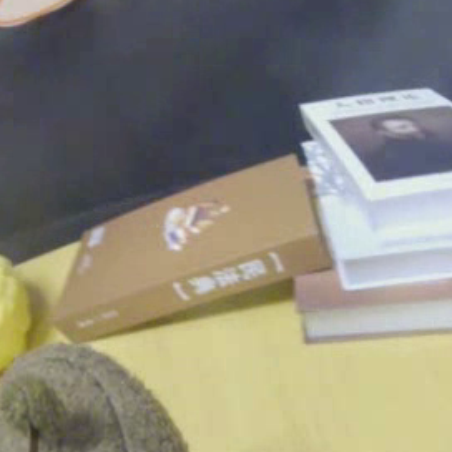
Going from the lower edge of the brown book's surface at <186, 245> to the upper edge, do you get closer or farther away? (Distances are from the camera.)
Farther away.
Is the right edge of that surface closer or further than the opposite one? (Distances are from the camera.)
Closer.
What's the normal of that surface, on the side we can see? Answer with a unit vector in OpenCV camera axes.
x=-0.42, y=-0.76, z=-0.50
